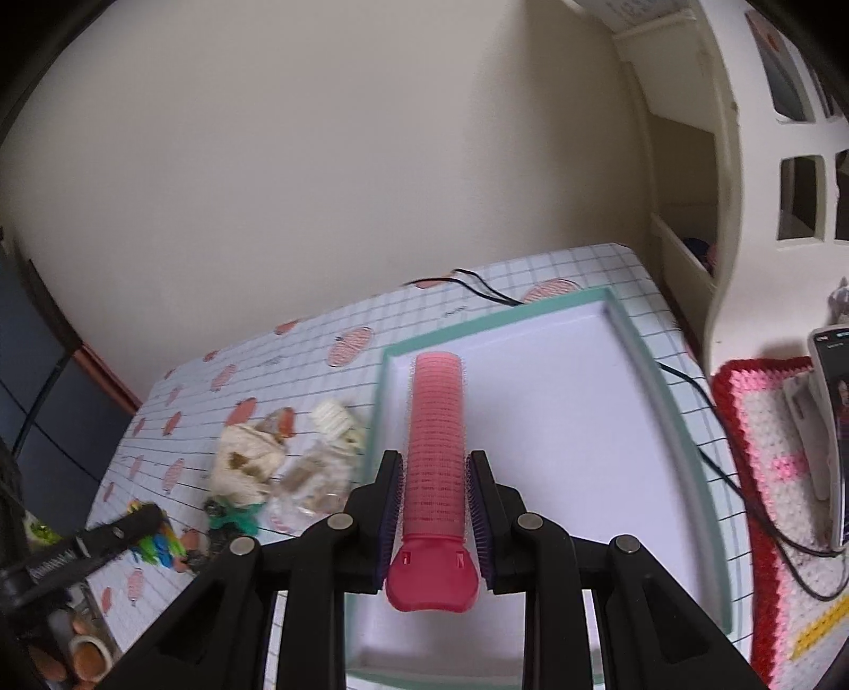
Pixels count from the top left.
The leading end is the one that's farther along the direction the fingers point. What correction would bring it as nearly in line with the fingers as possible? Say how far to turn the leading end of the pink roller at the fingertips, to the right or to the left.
0 degrees
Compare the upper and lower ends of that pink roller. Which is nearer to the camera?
the lower end
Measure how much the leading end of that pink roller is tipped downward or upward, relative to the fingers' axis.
upward by 30 degrees
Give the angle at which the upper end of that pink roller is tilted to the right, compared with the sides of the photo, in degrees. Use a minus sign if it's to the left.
0
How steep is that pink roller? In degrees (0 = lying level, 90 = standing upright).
1 degree
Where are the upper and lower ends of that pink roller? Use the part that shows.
(x=433, y=352) and (x=433, y=612)
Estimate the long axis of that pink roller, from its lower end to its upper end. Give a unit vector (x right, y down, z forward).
(0.02, -0.63, 0.77)
